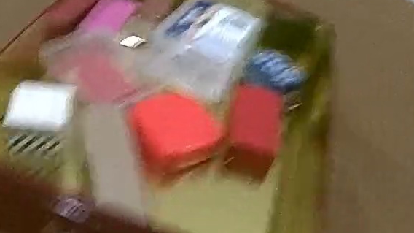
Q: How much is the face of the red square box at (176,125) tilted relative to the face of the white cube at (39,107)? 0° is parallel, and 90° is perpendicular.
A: 1°
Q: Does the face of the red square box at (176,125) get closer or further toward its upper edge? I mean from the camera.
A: further
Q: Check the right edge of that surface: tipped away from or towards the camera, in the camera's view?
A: away
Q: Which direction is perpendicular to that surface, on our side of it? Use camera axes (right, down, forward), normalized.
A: [0.27, -0.67, -0.69]
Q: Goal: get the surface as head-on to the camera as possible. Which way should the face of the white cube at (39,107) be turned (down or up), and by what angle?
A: turn it down by 44°
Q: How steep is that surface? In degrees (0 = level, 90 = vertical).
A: 5°
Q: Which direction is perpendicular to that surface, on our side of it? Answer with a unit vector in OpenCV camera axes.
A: [0.28, -0.67, -0.69]
